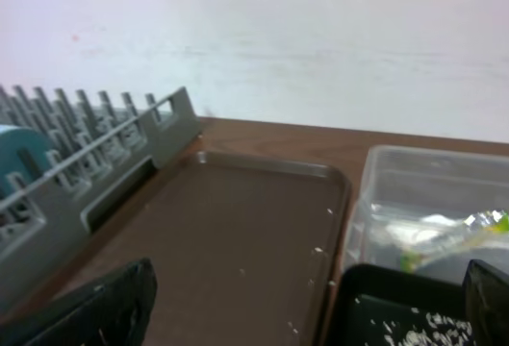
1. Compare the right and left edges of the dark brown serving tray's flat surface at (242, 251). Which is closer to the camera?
Right.
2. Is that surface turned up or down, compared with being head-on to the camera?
Up.
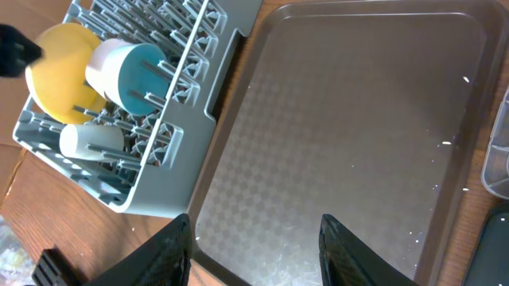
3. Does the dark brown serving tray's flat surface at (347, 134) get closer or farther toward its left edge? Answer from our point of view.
Farther.
